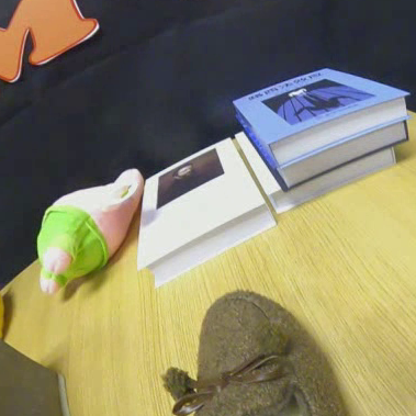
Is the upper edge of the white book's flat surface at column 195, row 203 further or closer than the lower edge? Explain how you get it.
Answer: Normal (right, down, forward): x=-0.48, y=-0.74, z=-0.47
Result: Further.
